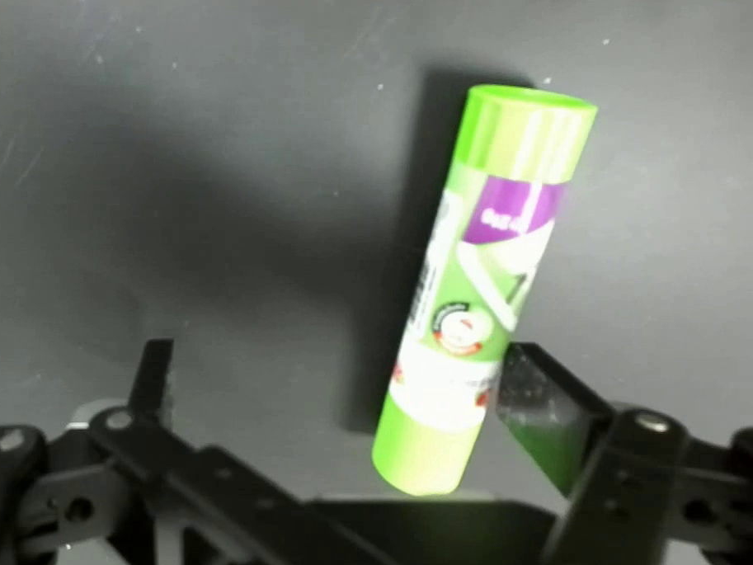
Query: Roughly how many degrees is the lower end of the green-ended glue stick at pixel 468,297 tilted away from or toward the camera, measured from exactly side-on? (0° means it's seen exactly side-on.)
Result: 24° away
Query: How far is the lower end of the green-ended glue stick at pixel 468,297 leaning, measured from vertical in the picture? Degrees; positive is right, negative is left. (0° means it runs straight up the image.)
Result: -18
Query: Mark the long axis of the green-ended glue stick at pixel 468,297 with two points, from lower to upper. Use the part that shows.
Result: 405,491 and 537,89
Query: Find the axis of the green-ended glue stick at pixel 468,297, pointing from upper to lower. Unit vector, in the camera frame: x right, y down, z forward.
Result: x=-0.22, y=0.90, z=0.37
